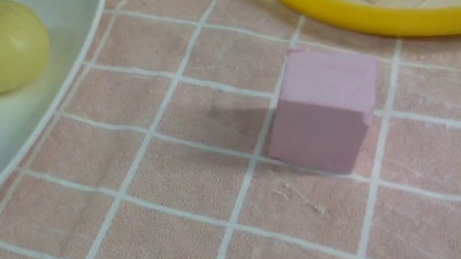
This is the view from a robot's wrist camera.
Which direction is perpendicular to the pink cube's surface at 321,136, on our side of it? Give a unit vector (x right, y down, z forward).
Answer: (-0.19, 0.68, -0.71)
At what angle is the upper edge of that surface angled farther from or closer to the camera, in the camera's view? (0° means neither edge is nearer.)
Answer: closer to the camera by 43°
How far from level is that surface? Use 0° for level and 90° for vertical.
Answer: 89°
